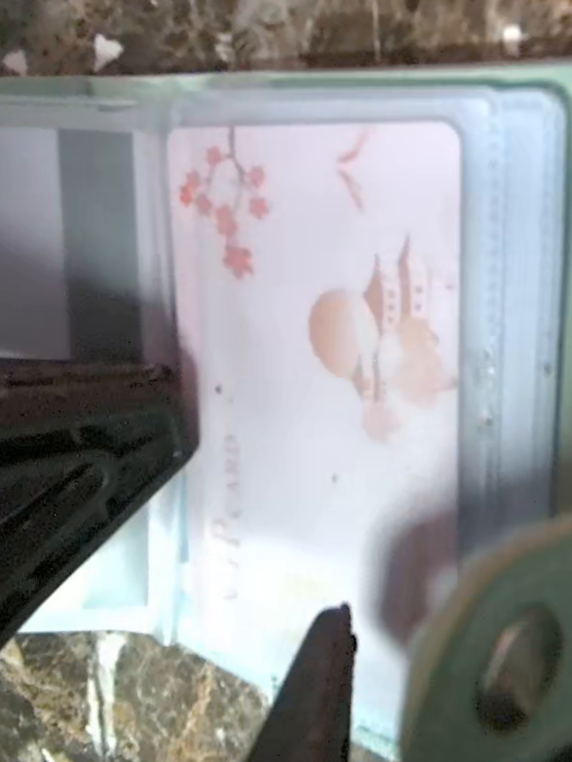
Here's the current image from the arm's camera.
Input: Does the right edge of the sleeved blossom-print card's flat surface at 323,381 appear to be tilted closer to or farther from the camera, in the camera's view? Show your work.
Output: Normal (right, down, forward): [-0.62, 0.26, -0.74]
Result: Closer to the camera.
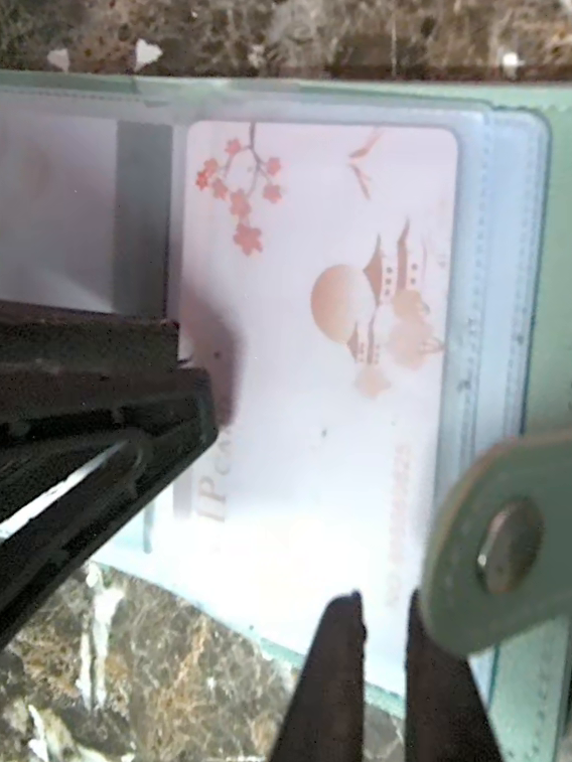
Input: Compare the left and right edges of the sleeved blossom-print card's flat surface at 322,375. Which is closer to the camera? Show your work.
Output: Normal (right, down, forward): [-0.53, 0.21, -0.82]
Result: The right edge.
